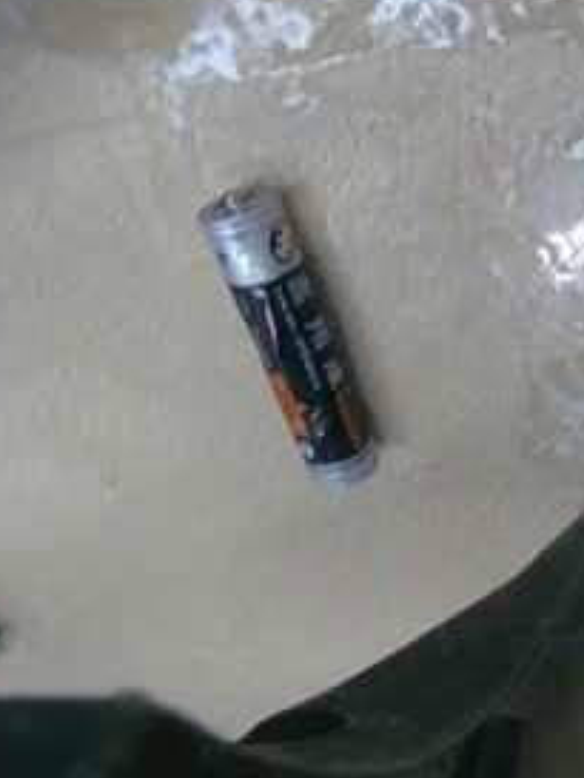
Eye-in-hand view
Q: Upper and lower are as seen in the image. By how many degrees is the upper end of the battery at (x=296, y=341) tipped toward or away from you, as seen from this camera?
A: Toward by 25 deg.
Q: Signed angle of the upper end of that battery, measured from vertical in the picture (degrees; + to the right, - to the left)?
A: -22
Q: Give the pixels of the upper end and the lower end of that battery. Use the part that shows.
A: (x=235, y=190) and (x=356, y=485)
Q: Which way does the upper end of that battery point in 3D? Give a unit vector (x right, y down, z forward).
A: [-0.33, -0.83, -0.45]
